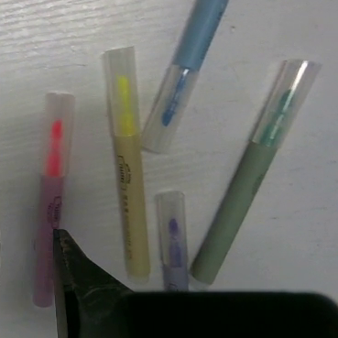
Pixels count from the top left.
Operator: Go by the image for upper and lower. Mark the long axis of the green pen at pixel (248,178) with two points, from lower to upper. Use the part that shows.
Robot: (199,281) and (304,59)
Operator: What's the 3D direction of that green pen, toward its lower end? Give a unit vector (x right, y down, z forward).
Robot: x=-0.34, y=0.93, z=0.13
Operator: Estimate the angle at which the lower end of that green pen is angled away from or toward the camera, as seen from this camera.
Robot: 6 degrees away
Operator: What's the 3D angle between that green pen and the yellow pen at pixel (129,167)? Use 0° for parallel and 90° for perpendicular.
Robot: 25 degrees
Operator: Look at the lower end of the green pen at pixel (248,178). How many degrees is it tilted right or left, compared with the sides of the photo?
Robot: 25 degrees left
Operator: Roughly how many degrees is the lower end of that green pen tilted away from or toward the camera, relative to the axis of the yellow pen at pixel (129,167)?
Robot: 13 degrees toward
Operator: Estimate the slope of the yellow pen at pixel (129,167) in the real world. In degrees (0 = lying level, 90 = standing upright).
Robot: 0 degrees
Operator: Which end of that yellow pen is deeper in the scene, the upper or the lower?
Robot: Lower
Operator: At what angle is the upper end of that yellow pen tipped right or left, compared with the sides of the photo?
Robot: 5 degrees left
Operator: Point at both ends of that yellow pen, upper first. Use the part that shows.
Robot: (119,49) and (138,281)
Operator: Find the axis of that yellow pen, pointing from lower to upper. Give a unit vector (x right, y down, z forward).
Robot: x=-0.05, y=-0.96, z=-0.28
